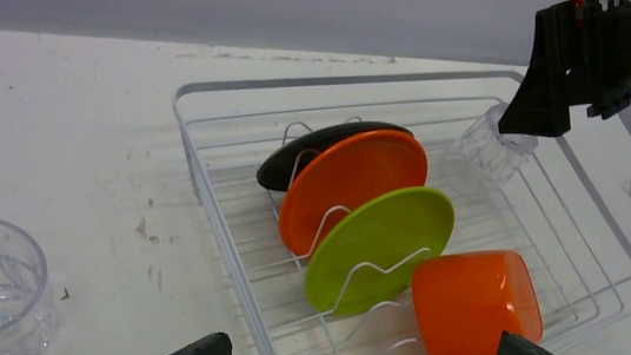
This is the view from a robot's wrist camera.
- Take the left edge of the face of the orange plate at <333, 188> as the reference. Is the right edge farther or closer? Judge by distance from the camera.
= farther
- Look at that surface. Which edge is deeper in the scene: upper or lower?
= lower
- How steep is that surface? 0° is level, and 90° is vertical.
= 74°
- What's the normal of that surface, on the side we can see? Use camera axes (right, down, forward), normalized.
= x=0.43, y=0.61, z=-0.67
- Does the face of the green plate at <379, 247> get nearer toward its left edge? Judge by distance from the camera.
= yes
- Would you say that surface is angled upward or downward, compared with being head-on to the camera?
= down
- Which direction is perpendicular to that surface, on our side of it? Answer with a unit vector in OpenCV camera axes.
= x=0.44, y=0.55, z=-0.72
